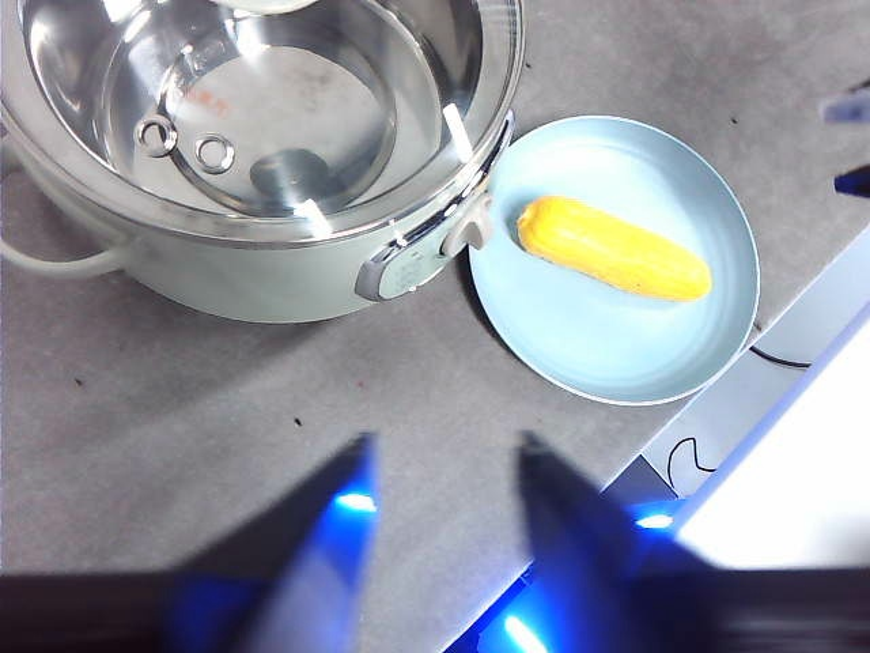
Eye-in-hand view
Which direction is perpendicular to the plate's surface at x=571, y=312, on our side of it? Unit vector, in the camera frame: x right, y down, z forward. [0.14, -0.23, -0.96]
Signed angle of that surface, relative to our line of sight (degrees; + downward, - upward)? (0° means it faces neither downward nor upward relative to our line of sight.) -15
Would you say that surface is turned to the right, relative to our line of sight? Yep.
